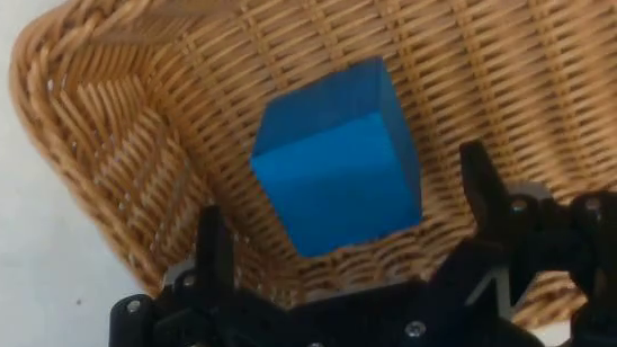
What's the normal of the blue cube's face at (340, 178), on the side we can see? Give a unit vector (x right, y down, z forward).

(-0.09, 0.51, -0.86)

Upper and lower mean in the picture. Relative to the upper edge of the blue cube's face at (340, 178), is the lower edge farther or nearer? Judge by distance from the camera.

farther

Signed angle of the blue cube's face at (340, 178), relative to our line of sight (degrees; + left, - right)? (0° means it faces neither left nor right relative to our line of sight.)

3

